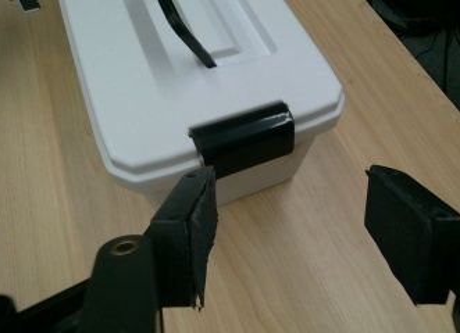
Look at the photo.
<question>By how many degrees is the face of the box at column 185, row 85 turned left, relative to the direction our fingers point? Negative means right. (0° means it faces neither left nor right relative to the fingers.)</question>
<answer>-8</answer>
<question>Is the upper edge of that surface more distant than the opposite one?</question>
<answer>Yes.</answer>
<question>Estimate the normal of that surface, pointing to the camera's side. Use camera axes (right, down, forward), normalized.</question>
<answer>[0.00, -0.42, -0.91]</answer>
